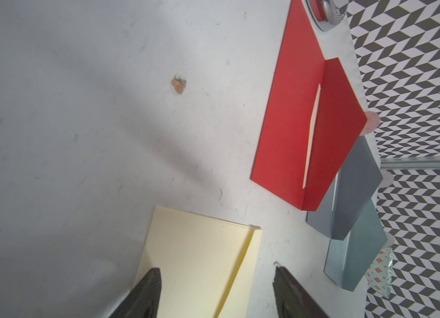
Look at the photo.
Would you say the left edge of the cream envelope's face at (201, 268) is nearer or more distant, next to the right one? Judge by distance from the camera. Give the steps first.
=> Normal (right, down, forward): (0.70, -0.03, -0.72)
Result: nearer
